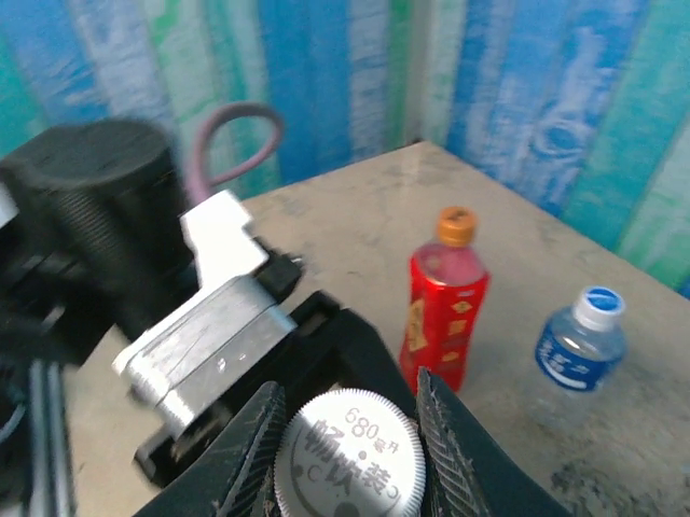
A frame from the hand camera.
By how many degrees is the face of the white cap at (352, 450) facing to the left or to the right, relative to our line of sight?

to the left by 4 deg

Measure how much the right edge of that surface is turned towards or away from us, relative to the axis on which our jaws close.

towards us by 4 deg

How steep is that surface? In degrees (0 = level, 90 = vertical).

18 deg

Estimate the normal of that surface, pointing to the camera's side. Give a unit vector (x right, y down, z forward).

x=-0.09, y=-0.50, z=-0.86

